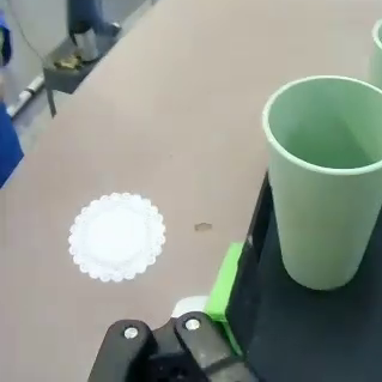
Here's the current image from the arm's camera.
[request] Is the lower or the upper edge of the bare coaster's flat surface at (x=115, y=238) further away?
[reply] upper
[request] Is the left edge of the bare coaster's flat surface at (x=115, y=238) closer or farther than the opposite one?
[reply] farther
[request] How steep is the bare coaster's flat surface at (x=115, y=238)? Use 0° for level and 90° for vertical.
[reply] 1 degree
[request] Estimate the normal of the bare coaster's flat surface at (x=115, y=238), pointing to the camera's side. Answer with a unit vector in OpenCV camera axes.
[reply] x=-0.14, y=-0.63, z=-0.76
